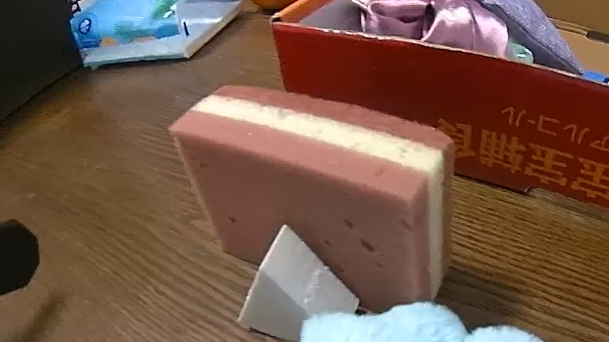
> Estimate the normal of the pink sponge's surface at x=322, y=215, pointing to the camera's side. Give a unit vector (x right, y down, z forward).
(-0.56, 0.59, -0.58)
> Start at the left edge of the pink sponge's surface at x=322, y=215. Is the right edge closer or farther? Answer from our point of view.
Closer
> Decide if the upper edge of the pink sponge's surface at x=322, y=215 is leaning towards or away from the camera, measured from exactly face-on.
Towards the camera
